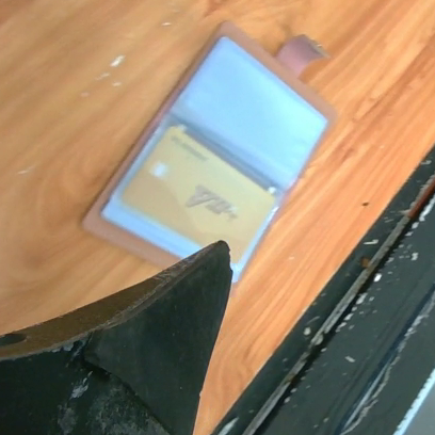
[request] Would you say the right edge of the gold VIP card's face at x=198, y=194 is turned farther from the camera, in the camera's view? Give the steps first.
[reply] Normal (right, down, forward): (0.30, 0.09, -0.95)
Result: Yes
